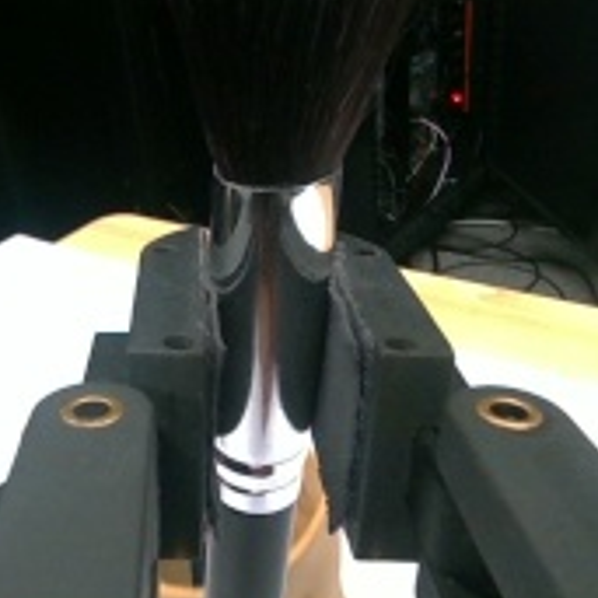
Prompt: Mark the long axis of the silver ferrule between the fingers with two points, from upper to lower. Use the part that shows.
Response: (287,174) and (259,513)

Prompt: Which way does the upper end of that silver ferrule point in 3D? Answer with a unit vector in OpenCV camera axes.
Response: [0.09, -0.91, -0.41]

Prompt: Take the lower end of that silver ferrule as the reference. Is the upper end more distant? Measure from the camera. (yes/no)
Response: No

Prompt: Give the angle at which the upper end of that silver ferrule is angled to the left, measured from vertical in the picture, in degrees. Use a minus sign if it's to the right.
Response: -5

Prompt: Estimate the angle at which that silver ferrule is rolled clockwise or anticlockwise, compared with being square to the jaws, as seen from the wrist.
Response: Clockwise by 2°

